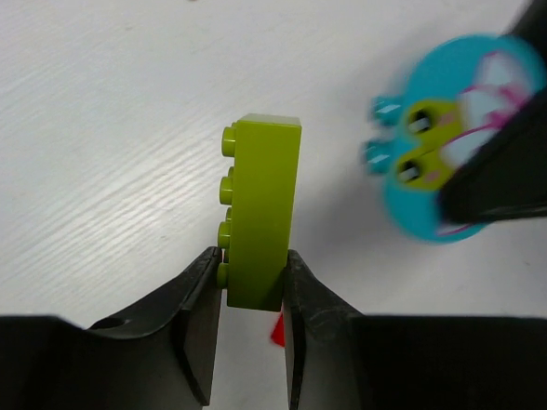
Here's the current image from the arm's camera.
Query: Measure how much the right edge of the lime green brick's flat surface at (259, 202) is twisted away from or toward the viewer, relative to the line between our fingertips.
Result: 4 deg toward
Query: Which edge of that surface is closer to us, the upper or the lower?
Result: upper
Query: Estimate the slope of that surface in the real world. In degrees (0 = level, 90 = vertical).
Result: 28 deg
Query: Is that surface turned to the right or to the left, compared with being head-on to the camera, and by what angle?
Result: 6 deg left
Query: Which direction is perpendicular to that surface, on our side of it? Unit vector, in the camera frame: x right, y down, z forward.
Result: [-0.06, 0.28, -0.96]
